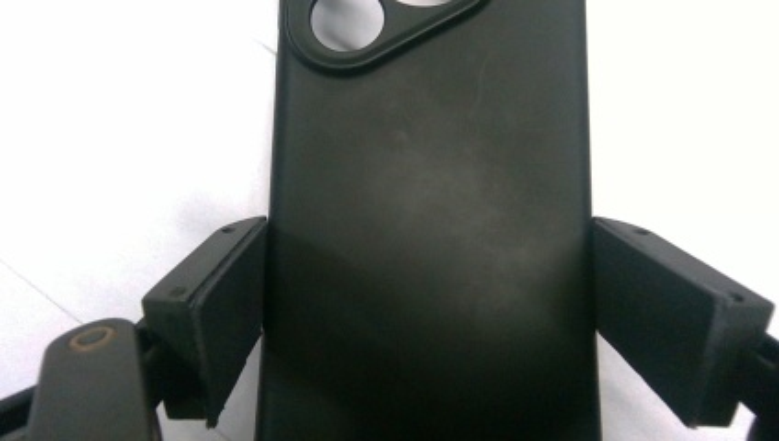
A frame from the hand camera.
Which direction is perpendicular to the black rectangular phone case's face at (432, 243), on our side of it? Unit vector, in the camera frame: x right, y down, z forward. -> x=0.02, y=-0.04, z=-1.00
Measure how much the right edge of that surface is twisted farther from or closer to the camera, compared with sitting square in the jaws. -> Farther by 1°.
